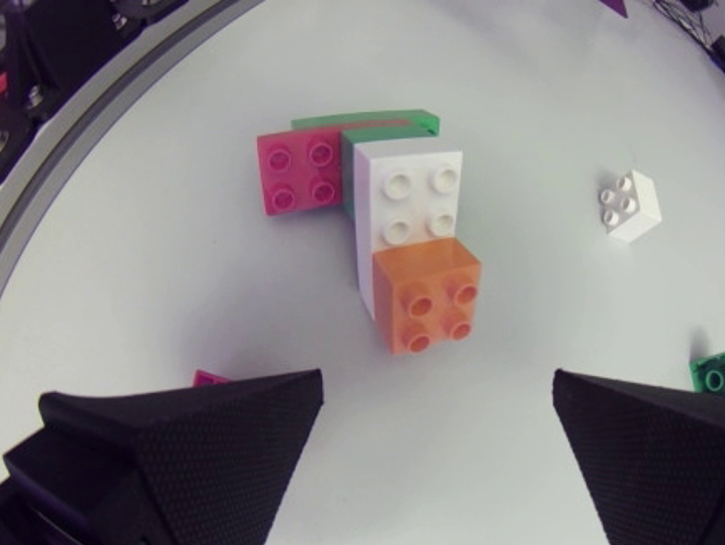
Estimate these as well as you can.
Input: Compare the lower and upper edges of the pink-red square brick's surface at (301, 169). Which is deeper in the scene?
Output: lower
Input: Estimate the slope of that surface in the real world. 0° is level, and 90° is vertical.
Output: 50°
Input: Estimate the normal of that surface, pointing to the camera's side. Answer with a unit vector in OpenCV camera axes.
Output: (0.29, 0.45, -0.85)
